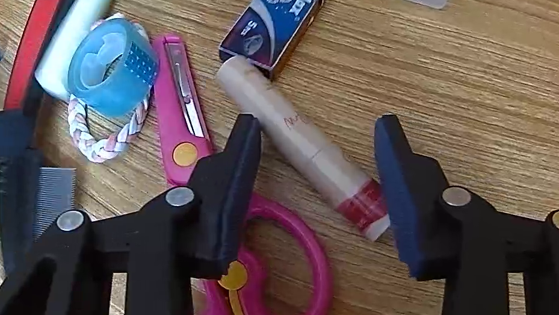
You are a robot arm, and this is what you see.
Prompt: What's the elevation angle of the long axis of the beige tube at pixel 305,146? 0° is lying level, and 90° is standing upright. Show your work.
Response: Ends: upper 226,61; lower 388,227
Axis, lower to upper (right, down, forward): [-0.63, -0.70, 0.33]
Up: [-0.13, -0.34, -0.93]
Result: 1 deg

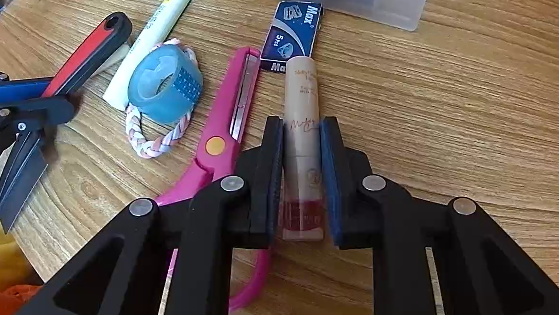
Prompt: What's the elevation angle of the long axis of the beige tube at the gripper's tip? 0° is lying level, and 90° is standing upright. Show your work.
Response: Ends: upper 302,56; lower 302,240
Axis, lower to upper (right, down, forward): [0.04, -0.94, 0.33]
Up: [-0.14, -0.34, -0.93]
Result: 1 deg

